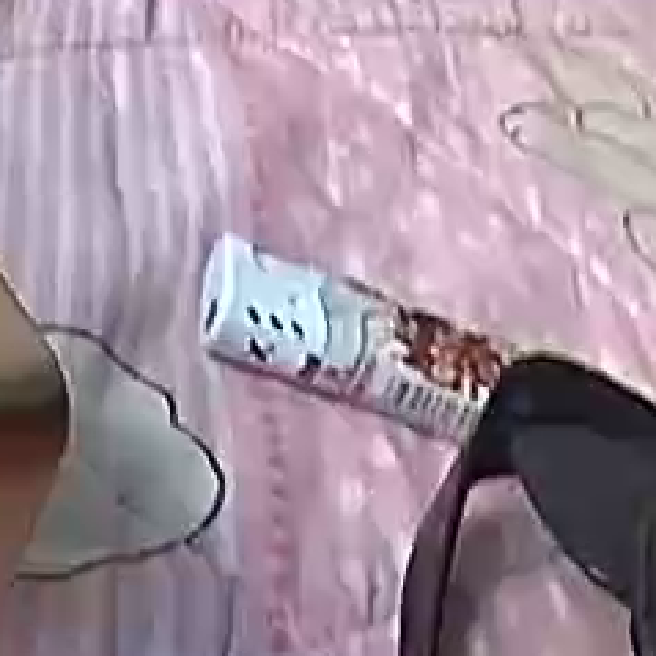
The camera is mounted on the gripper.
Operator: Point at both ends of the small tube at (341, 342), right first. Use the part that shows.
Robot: (488, 399) and (193, 290)
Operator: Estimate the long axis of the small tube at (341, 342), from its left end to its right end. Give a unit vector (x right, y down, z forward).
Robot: [0.92, 0.34, 0.18]
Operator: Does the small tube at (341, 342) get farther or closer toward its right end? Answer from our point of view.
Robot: farther
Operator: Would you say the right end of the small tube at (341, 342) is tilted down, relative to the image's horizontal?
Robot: yes
